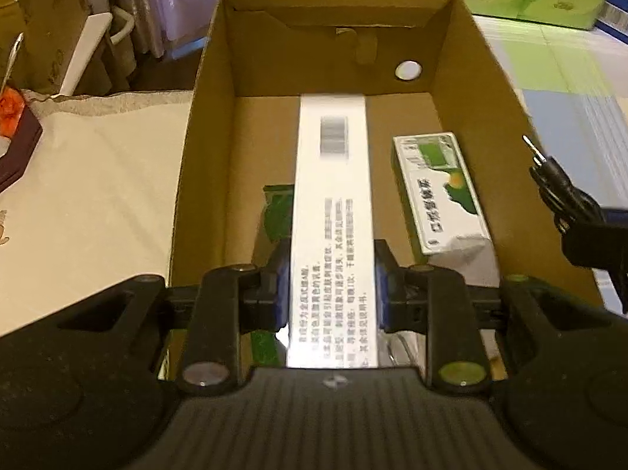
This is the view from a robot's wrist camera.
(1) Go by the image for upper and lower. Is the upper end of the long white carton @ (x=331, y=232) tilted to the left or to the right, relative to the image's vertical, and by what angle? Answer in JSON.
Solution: {"direction": "none", "degrees": 0}
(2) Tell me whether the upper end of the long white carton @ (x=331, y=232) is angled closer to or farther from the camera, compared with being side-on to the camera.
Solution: farther
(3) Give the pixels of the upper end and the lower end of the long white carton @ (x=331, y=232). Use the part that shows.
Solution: (x=331, y=94) and (x=332, y=369)
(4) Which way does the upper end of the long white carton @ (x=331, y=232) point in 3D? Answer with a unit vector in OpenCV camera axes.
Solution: [0.01, -0.91, 0.41]
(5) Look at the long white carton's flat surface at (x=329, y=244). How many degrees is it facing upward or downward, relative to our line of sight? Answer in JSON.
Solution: {"direction": "up", "degrees": 23}
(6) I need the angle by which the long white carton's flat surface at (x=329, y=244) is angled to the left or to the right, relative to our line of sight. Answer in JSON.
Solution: {"direction": "right", "degrees": 3}
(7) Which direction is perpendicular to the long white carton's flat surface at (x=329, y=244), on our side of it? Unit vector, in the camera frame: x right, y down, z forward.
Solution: [0.01, -0.41, -0.91]
